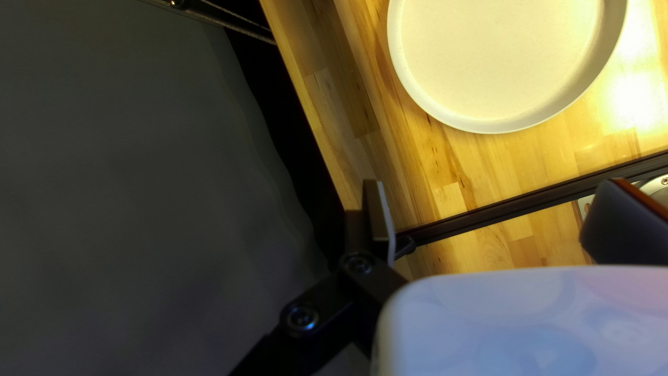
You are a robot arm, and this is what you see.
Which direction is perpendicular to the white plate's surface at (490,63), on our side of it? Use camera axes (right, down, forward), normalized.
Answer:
(-0.14, 0.25, -0.96)
